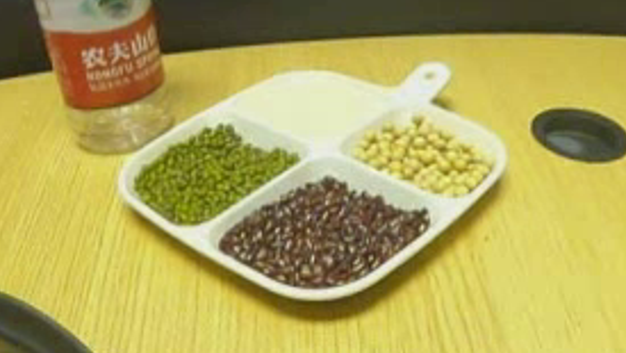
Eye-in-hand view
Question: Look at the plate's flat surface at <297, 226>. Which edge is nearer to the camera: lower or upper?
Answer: lower

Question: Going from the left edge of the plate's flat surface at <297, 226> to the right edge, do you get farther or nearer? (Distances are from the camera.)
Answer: nearer

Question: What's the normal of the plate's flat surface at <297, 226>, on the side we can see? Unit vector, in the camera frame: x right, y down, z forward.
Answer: [-0.12, -0.80, -0.59]

